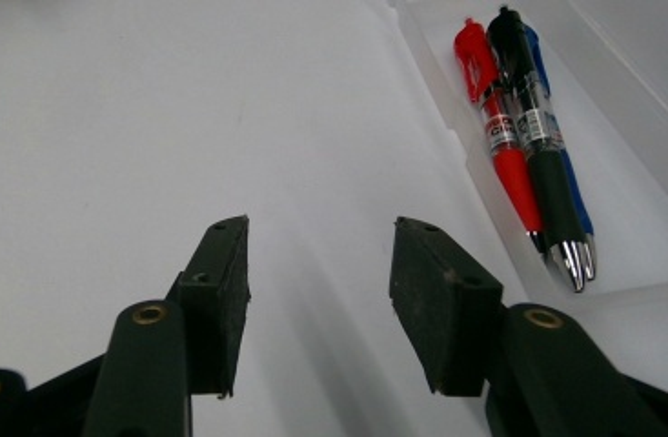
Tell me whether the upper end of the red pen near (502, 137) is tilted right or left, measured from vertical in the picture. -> left
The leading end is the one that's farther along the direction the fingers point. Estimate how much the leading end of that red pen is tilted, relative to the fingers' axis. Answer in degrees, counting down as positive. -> -40
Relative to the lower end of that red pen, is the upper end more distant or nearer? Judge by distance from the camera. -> more distant
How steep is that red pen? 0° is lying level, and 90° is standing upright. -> 2°
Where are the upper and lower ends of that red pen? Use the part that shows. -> (462, 21) and (541, 252)
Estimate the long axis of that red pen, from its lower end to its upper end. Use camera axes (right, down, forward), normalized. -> (-0.03, -0.85, 0.53)
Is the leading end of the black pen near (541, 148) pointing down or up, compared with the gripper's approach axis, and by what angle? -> up by 43°
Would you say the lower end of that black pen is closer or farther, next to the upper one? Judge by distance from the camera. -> closer
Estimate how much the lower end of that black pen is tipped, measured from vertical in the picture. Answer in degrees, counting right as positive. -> 15
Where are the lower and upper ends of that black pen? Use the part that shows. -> (579, 290) and (503, 6)
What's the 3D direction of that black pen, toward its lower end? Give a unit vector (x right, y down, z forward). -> (-0.04, 0.87, -0.49)
